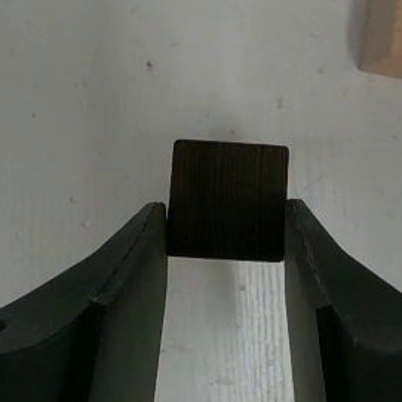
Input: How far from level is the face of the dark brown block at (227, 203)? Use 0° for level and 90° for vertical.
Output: 5°
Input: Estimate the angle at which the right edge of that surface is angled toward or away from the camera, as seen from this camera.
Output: Away by 5°
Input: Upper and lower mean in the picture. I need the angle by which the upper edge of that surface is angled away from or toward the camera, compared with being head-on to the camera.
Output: Away by 2°
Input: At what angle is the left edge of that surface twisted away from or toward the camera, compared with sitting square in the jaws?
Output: Toward by 7°
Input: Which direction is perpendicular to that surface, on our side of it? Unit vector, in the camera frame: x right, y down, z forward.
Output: (0.03, -0.05, -1.00)
